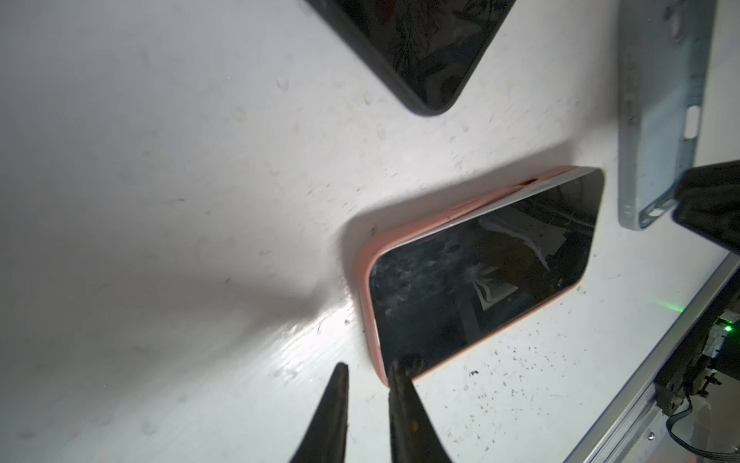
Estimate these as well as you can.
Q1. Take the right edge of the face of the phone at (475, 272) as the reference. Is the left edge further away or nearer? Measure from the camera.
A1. nearer

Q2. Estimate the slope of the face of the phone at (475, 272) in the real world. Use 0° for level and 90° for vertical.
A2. 2°

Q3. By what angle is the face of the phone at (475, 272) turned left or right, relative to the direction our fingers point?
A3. 21° right

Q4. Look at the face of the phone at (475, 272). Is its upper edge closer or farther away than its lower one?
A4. closer

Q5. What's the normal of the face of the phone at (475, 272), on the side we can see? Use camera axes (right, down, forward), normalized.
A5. [0.38, 0.29, -0.88]

